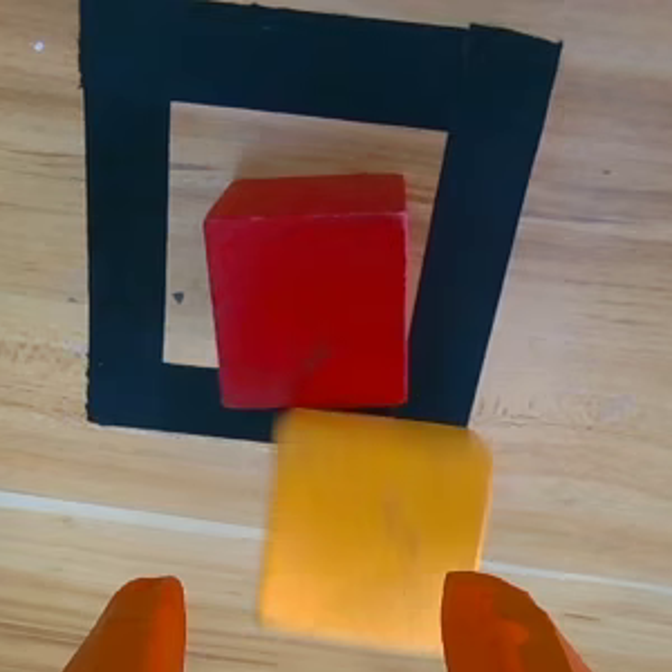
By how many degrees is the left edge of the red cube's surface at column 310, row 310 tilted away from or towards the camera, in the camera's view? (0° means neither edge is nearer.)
away by 5 degrees

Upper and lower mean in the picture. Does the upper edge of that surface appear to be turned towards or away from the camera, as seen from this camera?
towards

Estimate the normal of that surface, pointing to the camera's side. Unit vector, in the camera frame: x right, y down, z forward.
(-0.05, 0.36, -0.93)

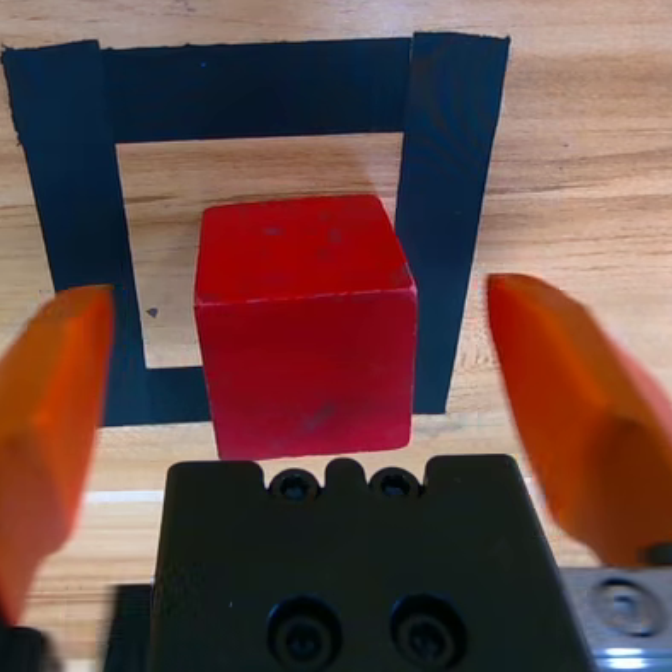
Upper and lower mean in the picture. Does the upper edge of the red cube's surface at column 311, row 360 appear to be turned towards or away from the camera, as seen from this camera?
towards

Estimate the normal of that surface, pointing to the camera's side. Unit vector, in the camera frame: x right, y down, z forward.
(0.14, 0.57, -0.81)

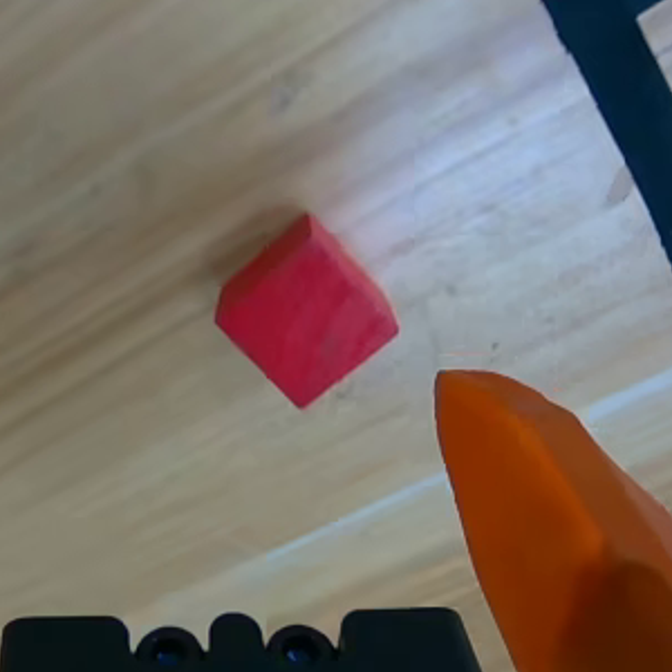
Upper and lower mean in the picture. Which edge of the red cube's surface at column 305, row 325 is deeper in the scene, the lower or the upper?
lower

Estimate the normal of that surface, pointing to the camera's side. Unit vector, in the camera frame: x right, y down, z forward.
(0.04, 0.29, -0.96)

